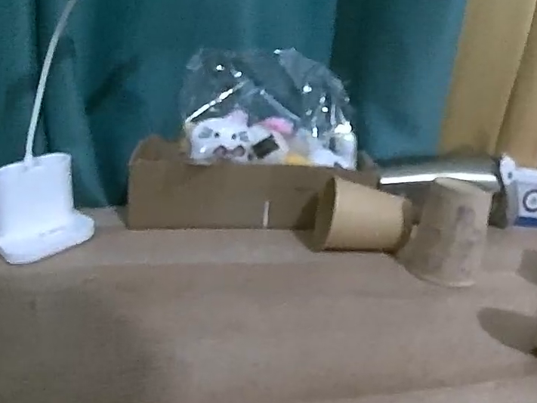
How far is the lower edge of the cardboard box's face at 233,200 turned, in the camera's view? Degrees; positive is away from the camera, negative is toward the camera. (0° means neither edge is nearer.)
21
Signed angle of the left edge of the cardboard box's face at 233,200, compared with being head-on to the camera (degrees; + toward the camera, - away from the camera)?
0
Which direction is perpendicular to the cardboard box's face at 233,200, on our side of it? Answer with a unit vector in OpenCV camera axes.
[0.07, 0.37, -0.93]
